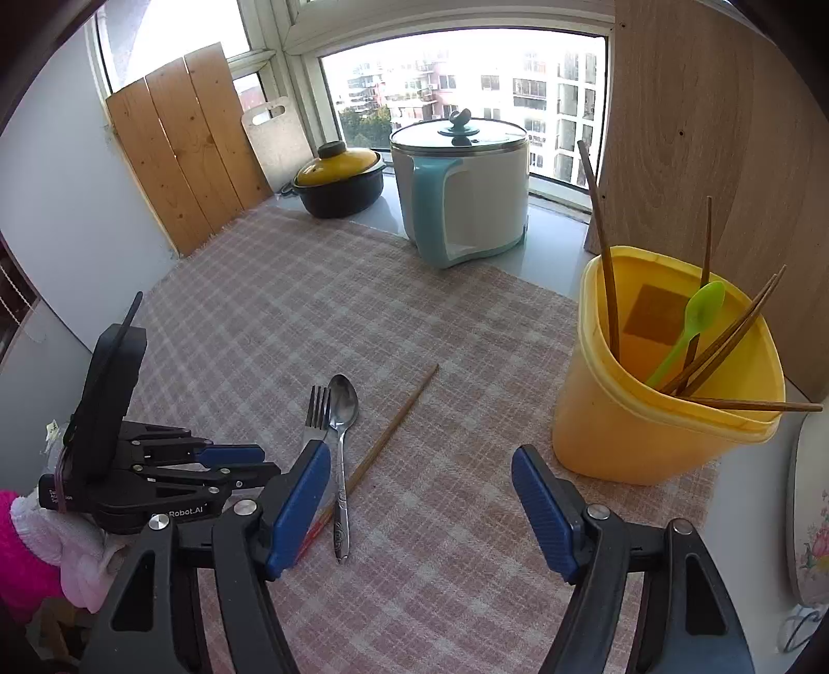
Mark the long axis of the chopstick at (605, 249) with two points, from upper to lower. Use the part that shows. (578, 140) and (614, 361)
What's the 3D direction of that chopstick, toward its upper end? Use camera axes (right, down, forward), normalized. x=-0.43, y=-0.75, z=-0.51
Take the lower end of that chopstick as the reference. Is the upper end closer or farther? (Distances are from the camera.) Closer.
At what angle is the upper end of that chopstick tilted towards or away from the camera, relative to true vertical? 1 deg away from the camera.
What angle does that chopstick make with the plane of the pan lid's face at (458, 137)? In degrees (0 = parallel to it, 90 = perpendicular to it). 67 deg.
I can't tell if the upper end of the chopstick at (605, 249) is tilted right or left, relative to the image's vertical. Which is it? Left.
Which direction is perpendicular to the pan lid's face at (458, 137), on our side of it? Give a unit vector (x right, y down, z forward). x=-0.14, y=-0.63, z=-0.77
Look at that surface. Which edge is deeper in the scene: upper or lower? The upper edge.
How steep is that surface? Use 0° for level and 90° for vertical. 1 deg.
